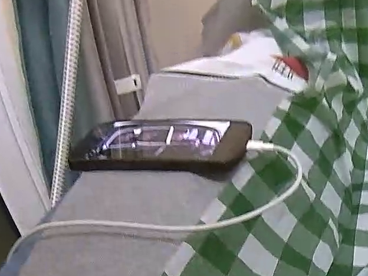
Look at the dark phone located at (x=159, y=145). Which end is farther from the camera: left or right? left
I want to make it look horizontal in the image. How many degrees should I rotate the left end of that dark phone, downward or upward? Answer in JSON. {"turn": "down", "degrees": 1}
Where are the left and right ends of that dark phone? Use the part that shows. (x=69, y=147) and (x=251, y=148)
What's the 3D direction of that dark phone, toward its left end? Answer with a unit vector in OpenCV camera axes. x=-0.94, y=-0.05, z=0.33
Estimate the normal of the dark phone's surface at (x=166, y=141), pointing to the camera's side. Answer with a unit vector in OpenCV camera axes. x=-0.12, y=-0.88, z=-0.47
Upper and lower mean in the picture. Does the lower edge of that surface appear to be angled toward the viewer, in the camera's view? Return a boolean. true
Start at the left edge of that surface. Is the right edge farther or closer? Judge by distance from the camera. closer
